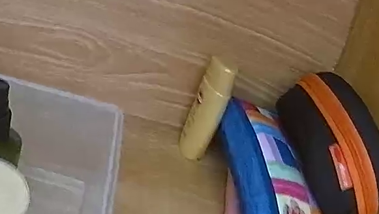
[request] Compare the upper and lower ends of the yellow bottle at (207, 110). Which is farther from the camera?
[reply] lower
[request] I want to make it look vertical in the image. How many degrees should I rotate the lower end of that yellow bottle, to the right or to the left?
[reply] turn it right by 23 deg
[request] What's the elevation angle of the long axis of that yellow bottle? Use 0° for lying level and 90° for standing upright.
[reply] 88 deg
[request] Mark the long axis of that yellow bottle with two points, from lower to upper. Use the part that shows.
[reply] (186, 158) and (227, 61)
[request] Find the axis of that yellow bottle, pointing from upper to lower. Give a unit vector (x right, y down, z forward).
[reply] (-0.37, 0.82, 0.44)
